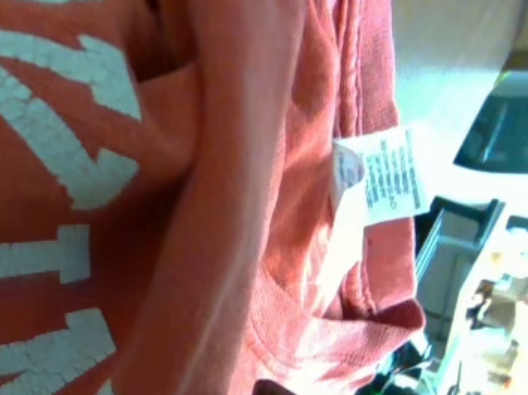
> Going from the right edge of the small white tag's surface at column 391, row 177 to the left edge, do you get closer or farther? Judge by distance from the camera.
Closer
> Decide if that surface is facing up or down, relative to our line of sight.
Down
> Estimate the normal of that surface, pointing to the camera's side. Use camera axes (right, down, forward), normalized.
x=0.48, y=0.35, z=-0.81
